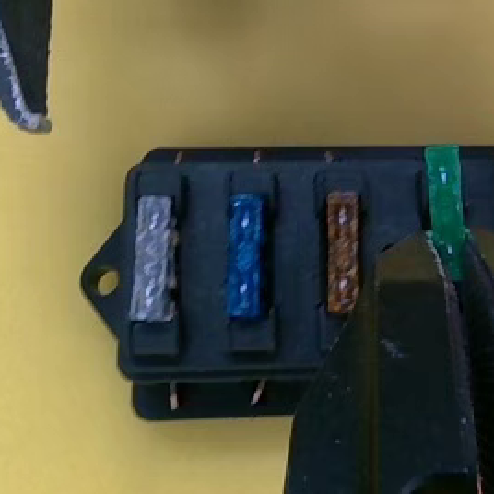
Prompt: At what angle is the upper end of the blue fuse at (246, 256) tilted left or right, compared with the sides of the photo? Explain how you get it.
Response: Ends: upper (247, 194); lower (244, 319)
Result: 2 degrees right.

